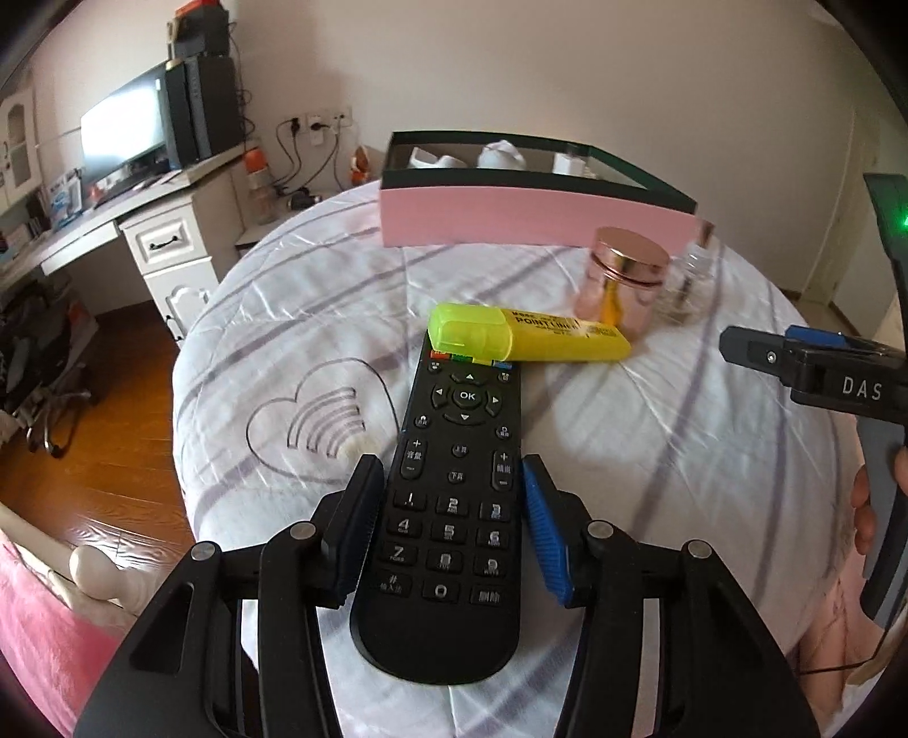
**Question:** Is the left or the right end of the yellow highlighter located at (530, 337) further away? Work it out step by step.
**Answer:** Ends: right (631, 348); left (427, 329)
Axis, left to right (right, down, forward): x=0.92, y=0.03, z=0.38
Result: right

